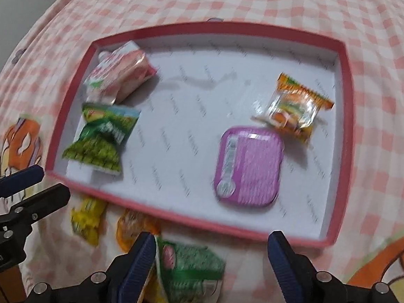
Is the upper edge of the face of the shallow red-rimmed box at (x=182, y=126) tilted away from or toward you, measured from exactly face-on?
away
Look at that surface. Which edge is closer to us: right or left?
right
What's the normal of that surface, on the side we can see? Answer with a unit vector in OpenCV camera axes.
[-0.25, -0.23, -0.94]
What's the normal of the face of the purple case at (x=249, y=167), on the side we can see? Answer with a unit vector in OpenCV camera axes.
[-0.25, -0.20, -0.95]
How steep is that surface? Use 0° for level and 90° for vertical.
2 degrees
